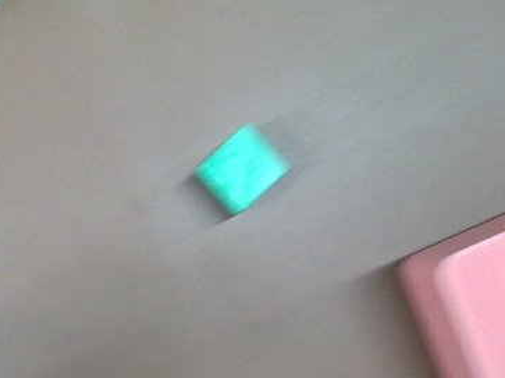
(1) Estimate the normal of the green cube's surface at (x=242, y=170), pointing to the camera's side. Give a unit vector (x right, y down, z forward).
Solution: [0.11, -0.05, -0.99]
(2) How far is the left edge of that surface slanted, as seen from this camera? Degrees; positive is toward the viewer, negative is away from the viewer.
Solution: 5
